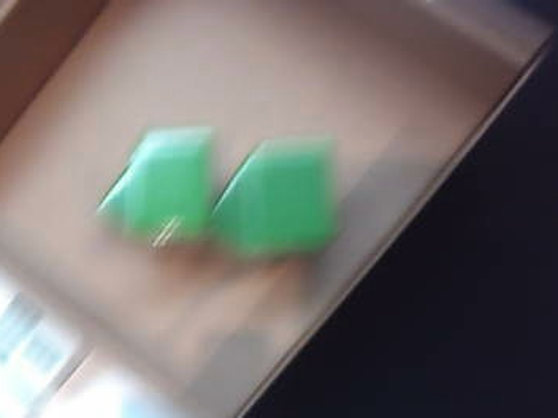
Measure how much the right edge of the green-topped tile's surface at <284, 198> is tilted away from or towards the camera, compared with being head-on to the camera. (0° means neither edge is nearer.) 2 degrees away from the camera
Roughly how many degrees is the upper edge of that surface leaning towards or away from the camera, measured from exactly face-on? 18 degrees away from the camera
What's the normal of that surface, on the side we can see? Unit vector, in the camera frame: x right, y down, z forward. (0.03, -0.30, -0.95)
